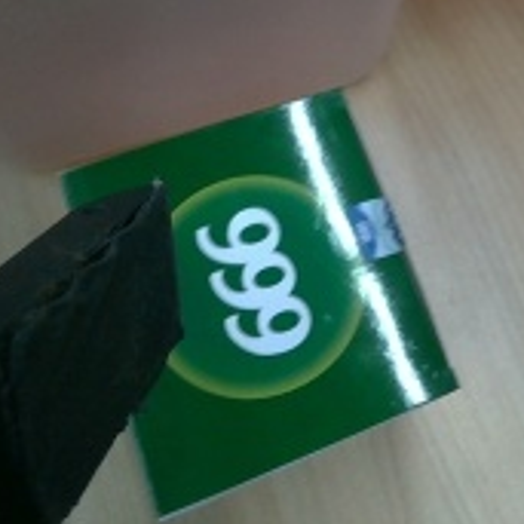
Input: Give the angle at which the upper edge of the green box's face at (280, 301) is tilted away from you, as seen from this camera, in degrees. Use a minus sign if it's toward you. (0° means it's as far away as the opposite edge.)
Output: 5
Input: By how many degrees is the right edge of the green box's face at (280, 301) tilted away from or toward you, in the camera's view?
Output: Toward by 3°
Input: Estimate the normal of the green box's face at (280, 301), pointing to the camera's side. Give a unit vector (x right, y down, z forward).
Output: x=-0.08, y=-0.15, z=-0.99
